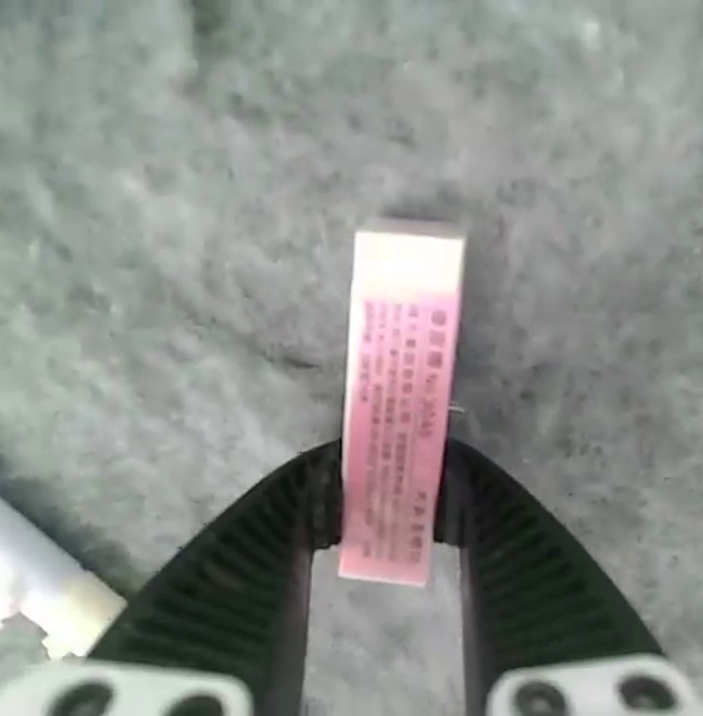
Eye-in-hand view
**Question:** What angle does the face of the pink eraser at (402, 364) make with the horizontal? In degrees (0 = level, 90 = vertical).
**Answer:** 4°

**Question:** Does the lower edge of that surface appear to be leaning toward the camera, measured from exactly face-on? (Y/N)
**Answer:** N

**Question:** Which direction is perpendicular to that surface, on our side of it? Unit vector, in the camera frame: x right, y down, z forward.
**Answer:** x=-0.18, y=0.40, z=-0.90

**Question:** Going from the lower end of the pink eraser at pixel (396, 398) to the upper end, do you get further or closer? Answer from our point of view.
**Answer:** closer

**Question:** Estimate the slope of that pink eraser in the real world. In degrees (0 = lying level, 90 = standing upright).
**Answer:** 3°

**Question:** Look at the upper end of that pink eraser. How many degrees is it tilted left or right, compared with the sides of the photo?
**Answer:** right by 4°

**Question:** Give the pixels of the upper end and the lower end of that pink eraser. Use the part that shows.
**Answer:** (409, 221) and (381, 582)

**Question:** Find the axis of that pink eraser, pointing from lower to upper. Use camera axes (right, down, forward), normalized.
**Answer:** x=0.04, y=-0.91, z=-0.41

